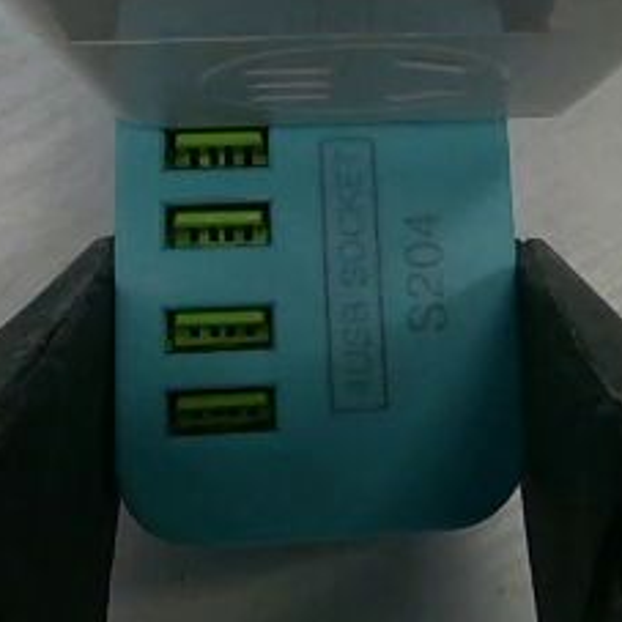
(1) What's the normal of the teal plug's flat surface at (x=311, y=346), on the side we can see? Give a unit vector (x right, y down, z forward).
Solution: x=0.01, y=0.00, z=-1.00
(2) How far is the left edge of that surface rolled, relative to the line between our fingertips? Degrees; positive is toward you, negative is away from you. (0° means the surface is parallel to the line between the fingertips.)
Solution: 4
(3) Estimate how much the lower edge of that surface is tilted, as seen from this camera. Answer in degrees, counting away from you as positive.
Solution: 2
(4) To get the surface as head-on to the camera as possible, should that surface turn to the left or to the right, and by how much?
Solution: turn it 1° left
